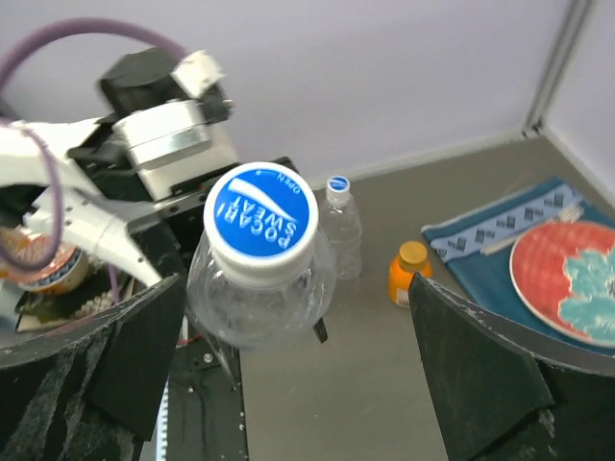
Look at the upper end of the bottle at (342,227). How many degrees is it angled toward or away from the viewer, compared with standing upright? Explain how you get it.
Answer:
Ends: upper (331,176); lower (353,279)
Axis, lower to upper (right, down, forward): (-0.21, -0.67, -0.72)
Up: (-0.13, -0.61, -0.78)
Result: Away from the viewer by 5°
